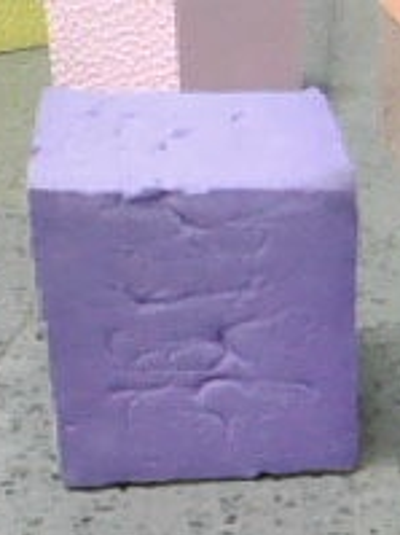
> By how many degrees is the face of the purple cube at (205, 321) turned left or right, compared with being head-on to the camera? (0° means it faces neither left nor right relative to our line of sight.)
right by 3 degrees
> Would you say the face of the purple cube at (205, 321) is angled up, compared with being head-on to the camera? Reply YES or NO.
NO
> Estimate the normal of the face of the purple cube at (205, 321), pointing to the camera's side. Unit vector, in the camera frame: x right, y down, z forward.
(0.04, 0.35, -0.94)
